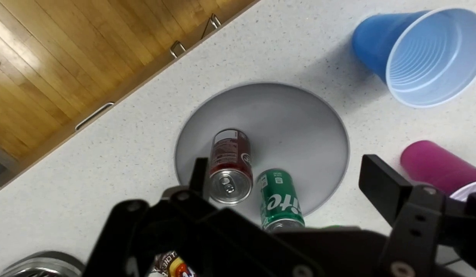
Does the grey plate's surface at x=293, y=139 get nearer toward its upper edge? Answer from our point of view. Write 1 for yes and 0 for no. 1
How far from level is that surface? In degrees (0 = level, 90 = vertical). 1 degree
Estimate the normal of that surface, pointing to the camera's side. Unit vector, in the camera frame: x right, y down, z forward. x=0.01, y=0.50, z=-0.87
